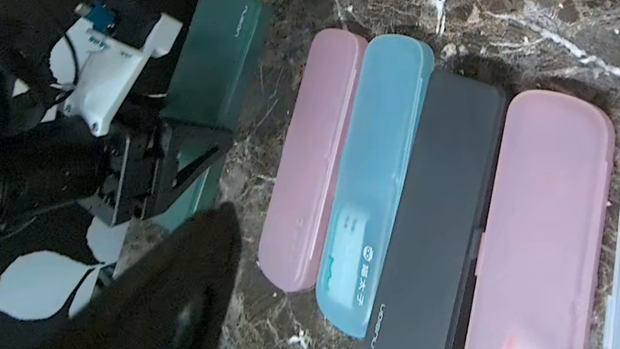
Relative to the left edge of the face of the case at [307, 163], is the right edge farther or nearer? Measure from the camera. nearer
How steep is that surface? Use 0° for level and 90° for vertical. 0°
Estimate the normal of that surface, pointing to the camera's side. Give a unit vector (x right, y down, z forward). x=-0.79, y=-0.03, z=-0.62
